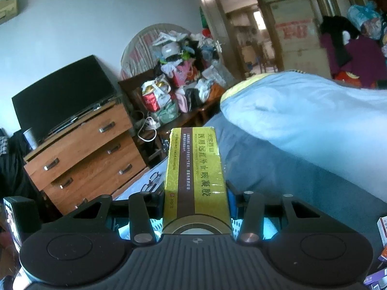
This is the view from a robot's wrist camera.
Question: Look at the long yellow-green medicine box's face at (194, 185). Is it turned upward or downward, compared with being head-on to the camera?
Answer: Up

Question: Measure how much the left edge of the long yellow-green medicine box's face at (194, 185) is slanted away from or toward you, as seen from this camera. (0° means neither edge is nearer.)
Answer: 3 degrees away

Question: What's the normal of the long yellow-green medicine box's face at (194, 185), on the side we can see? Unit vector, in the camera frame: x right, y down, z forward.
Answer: x=-0.04, y=-0.79, z=-0.61

